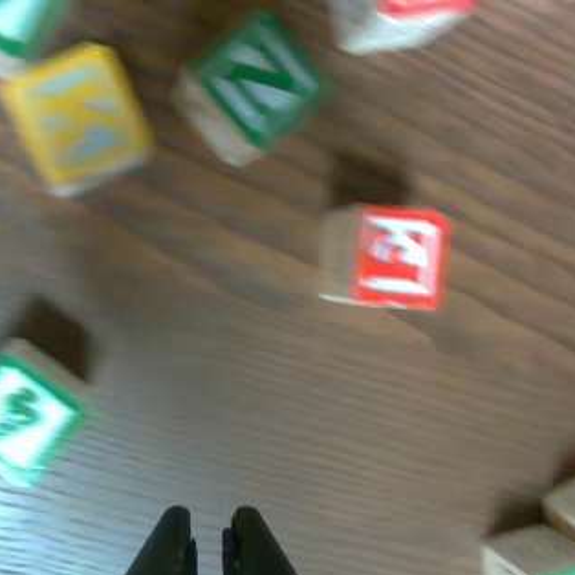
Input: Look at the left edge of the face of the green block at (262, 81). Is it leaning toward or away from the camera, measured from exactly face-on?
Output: Toward the camera.
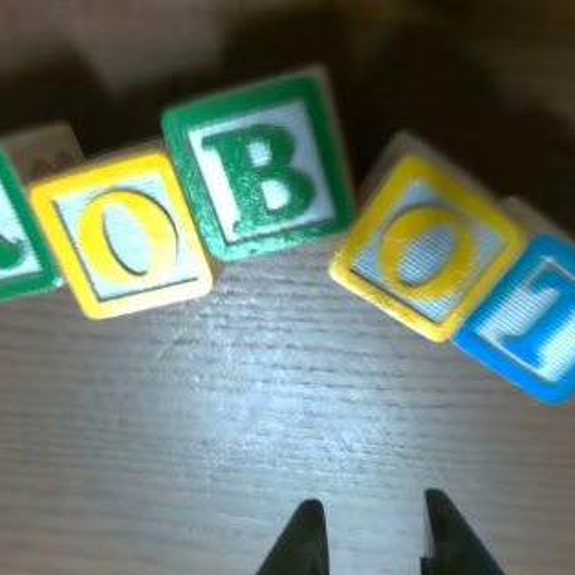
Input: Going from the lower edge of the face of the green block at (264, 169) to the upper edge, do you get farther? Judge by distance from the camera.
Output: No.
